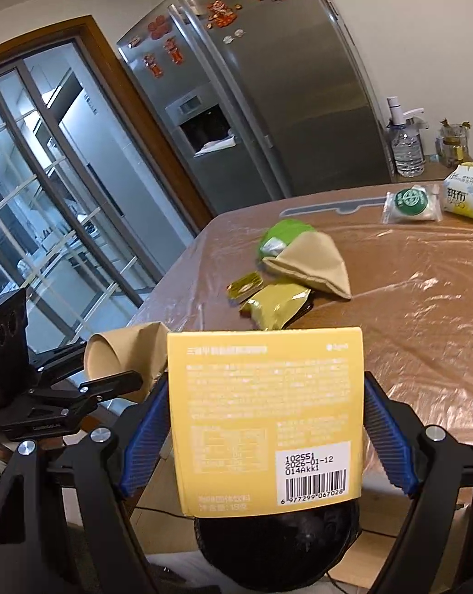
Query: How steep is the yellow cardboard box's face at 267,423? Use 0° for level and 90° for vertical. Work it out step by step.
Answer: Normal (right, down, forward): (0.04, -0.18, -0.98)
Up: (-0.48, -0.68, -0.56)
Result: 49 degrees
